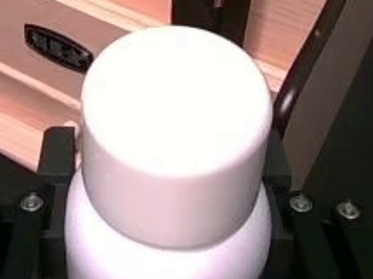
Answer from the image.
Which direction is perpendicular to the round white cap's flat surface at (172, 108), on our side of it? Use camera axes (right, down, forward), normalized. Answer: x=0.05, y=-0.62, z=-0.78
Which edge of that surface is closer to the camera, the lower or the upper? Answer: the lower edge
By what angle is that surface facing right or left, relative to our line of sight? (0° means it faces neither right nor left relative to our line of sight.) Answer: 3 deg right
